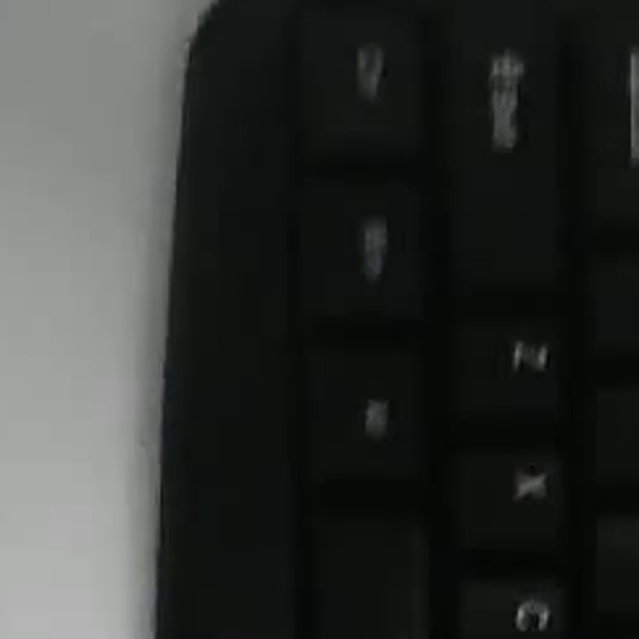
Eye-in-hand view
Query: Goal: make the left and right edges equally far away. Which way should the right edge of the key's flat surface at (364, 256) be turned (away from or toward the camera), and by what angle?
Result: turn it away from the camera by 12 degrees
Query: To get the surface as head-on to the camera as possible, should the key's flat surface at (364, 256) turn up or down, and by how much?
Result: turn it down by 15 degrees
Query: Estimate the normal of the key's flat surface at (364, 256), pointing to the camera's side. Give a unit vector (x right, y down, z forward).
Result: [-0.24, -0.21, -0.95]
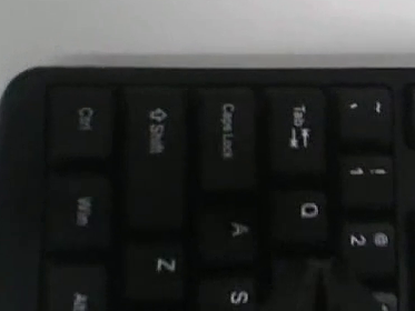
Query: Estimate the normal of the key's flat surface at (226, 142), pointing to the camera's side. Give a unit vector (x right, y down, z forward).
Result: [-0.10, -0.16, -0.98]
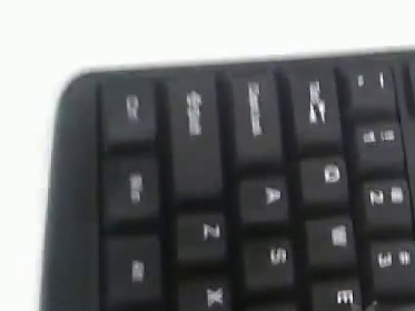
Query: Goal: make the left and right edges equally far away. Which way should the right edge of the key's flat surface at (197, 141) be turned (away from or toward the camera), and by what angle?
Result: turn it away from the camera by 12 degrees
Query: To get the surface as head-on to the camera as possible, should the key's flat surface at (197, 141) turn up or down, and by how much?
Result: turn it down by 22 degrees
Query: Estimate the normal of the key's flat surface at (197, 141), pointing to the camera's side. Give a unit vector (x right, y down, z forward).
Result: [-0.18, -0.34, -0.92]
